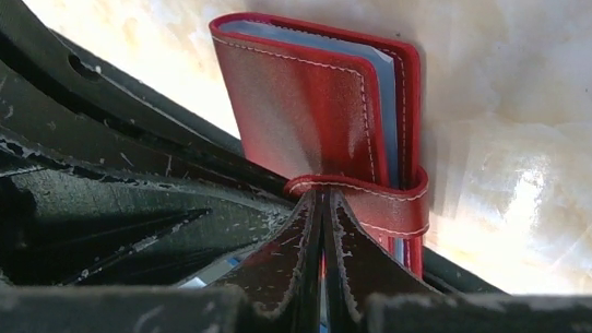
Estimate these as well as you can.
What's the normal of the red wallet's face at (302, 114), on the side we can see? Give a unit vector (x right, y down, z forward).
x=-0.63, y=0.53, z=-0.57
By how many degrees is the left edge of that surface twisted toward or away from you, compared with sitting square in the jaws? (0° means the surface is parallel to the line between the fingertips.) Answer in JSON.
{"direction": "away", "degrees": 36}
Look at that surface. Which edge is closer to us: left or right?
the right edge
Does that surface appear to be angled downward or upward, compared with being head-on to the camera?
down
